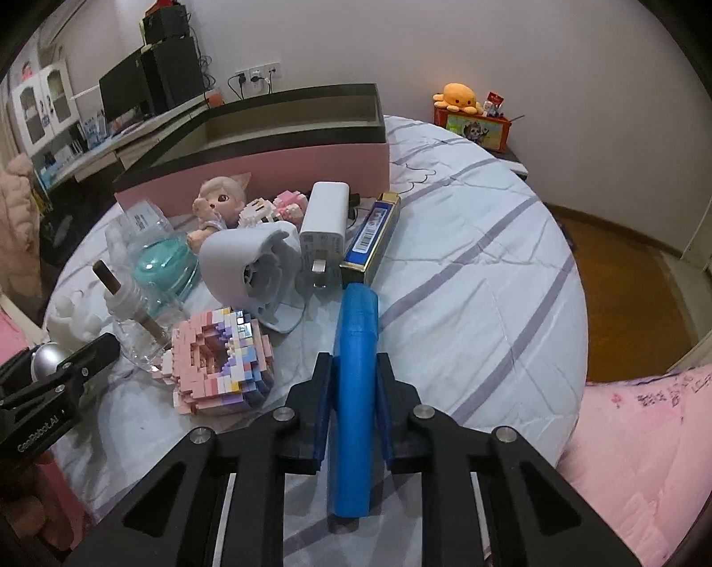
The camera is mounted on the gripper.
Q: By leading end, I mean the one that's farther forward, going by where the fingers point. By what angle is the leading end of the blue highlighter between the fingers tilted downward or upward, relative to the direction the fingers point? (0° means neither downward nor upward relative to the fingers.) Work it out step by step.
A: Ends: upper <358, 283>; lower <350, 517>
Axis, lower to upper (right, down, forward): x=0.03, y=-0.81, z=0.58
Fingers: x=-0.02, y=-0.22, z=0.98
Result: 42° up.
